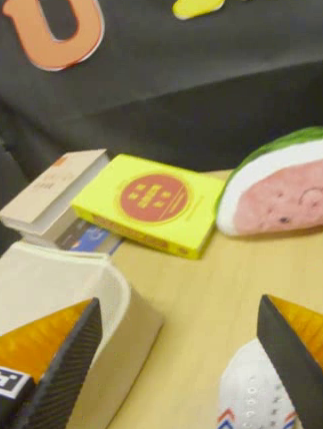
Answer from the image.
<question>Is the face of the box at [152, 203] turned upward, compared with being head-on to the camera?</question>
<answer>yes</answer>
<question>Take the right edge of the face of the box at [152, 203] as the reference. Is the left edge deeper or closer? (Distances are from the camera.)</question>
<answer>deeper</answer>
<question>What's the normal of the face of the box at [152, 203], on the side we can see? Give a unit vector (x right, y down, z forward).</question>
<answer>x=-0.12, y=-0.61, z=-0.79</answer>
